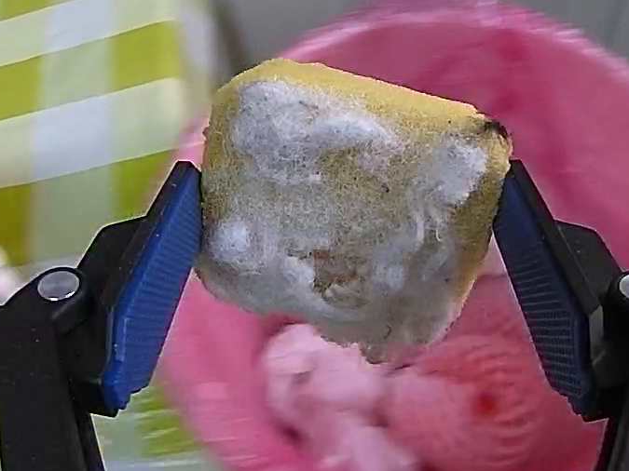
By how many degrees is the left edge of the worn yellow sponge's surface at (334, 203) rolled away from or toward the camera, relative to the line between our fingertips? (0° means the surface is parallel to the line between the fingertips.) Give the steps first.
Normal (right, down, forward): [-0.07, 0.17, -0.98]
Line between the fingertips: [1.00, 0.01, -0.05]
Result: 1 deg away from the camera

